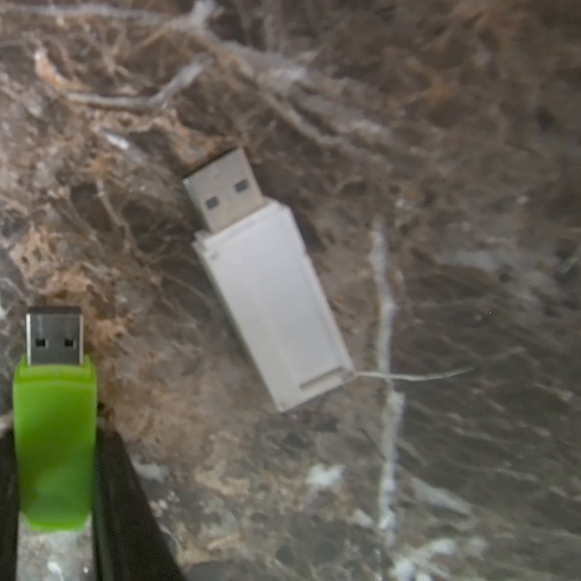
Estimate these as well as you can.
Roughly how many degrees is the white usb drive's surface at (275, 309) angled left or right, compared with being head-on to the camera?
right by 27°
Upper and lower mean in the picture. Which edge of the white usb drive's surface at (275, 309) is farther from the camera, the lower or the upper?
lower
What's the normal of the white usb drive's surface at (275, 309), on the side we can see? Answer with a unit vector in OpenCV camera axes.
[0.45, 0.37, -0.81]
